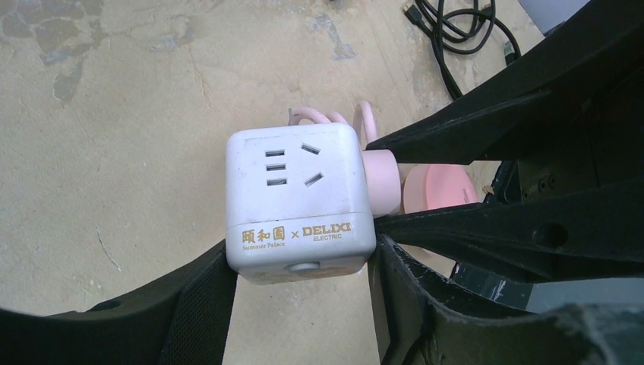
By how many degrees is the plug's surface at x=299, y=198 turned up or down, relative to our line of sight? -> Up by 22 deg
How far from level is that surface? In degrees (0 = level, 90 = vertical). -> 26 deg
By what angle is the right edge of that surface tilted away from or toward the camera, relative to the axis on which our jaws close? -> Away from the camera by 2 deg
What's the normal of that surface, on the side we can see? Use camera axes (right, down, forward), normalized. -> [0.04, -0.42, -0.90]
